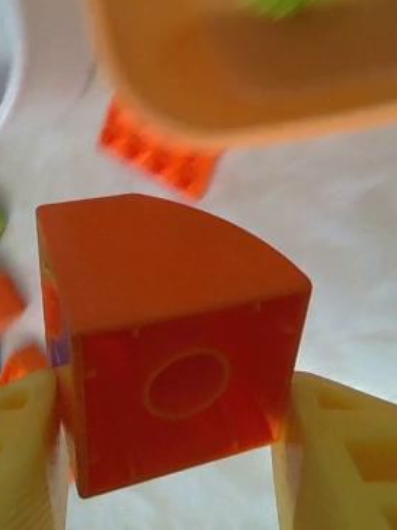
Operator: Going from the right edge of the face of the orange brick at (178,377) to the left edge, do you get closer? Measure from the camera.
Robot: Yes.
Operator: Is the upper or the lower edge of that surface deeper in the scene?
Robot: Lower.
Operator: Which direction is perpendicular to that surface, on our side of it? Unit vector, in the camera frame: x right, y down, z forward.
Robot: (0.38, 0.49, -0.78)
